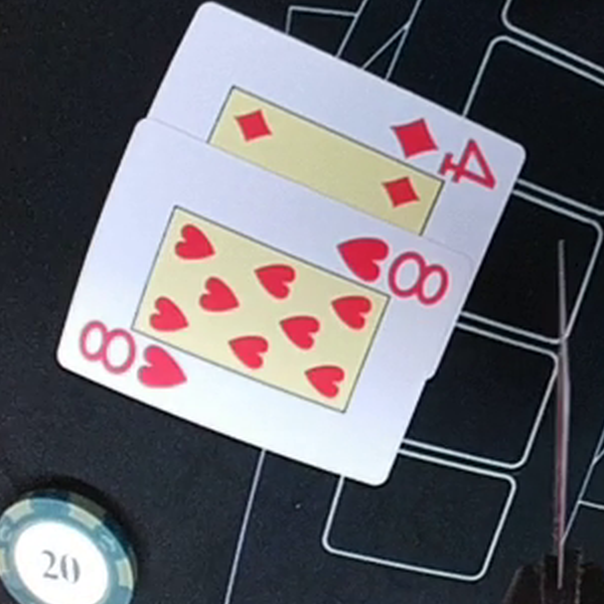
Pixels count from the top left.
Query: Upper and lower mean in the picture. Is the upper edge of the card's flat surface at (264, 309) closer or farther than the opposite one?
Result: Closer
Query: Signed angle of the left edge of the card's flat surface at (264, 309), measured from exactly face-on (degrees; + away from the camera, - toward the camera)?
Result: 3
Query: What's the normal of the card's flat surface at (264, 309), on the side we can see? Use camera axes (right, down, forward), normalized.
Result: (0.00, 0.16, -0.99)
